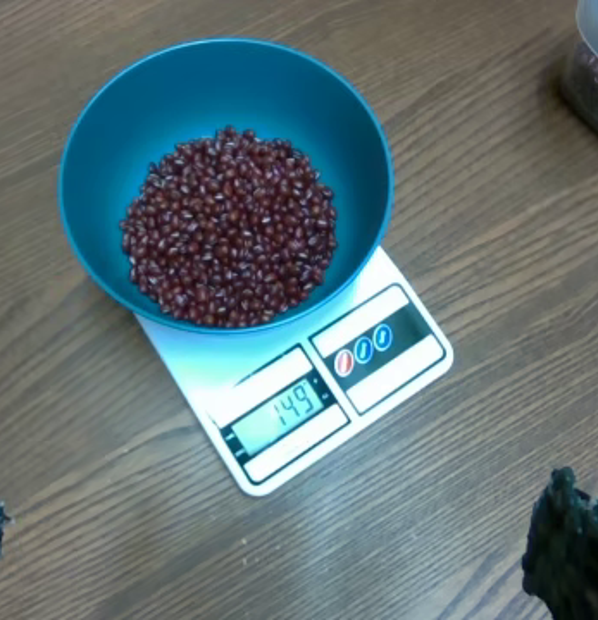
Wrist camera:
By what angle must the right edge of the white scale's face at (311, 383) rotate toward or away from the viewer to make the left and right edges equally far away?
Turn it 7° toward the viewer.

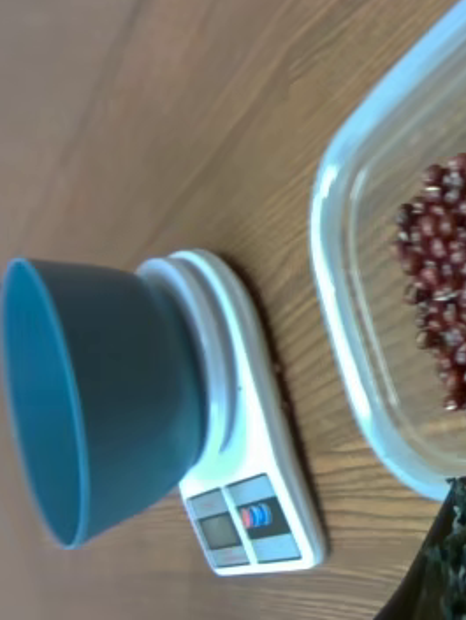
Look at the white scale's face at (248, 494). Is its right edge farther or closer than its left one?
Closer.

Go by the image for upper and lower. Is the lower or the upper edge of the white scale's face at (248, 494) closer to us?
Upper.

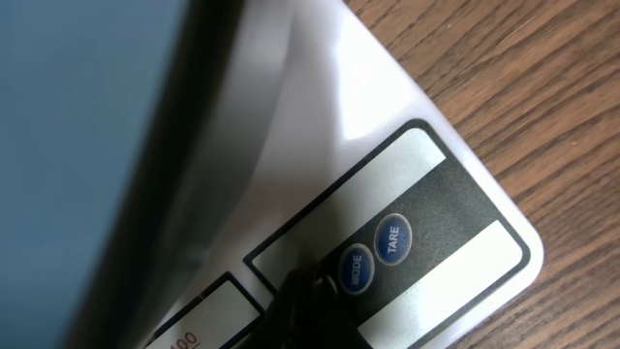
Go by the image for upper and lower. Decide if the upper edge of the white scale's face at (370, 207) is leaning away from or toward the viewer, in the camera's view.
Toward.

